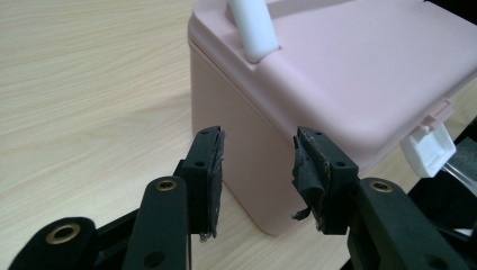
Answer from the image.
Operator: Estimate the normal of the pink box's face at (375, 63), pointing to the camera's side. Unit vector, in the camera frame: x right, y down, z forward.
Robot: (0.17, -0.57, -0.81)
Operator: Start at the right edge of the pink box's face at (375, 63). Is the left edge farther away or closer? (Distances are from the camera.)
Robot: closer
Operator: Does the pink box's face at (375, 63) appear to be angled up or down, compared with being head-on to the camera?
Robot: up
